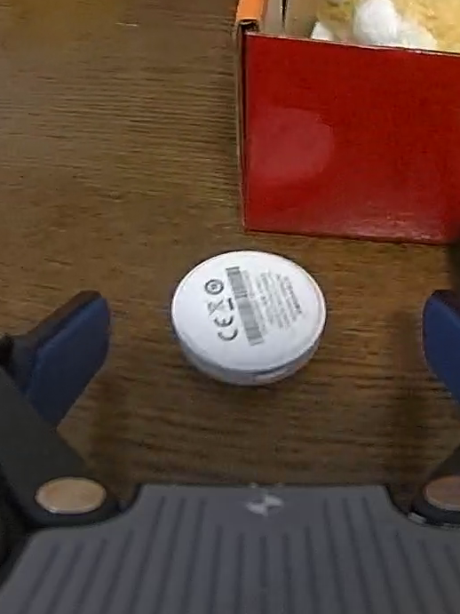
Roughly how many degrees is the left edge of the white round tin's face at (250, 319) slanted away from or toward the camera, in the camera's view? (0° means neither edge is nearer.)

toward the camera by 2°

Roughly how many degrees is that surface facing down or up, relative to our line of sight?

up by 35°

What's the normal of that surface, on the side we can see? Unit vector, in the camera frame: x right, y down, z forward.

(0.01, -0.59, -0.81)

